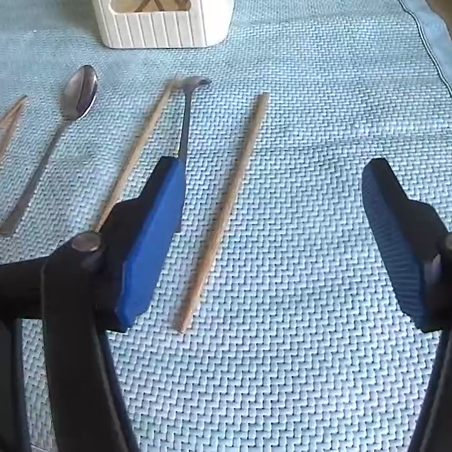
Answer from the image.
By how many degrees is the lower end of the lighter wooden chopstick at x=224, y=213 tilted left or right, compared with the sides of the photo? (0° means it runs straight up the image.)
Left by 20°
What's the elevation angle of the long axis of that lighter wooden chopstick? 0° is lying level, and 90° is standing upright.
0°
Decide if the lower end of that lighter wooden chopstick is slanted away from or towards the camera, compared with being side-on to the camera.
Towards the camera
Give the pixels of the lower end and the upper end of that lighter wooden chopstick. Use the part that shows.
x=180, y=332 and x=267, y=93
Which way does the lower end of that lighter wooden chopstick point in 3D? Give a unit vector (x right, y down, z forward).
(-0.29, 0.83, -0.47)
